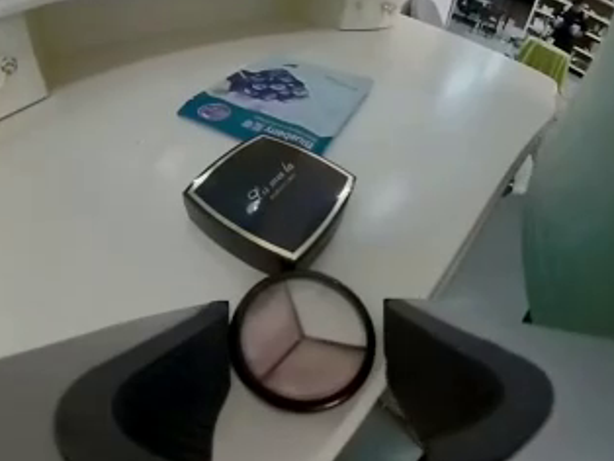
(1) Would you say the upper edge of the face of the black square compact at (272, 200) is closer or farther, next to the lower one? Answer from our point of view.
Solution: Farther
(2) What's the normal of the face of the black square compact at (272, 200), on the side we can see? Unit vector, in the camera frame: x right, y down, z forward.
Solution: x=0.12, y=-0.56, z=-0.82
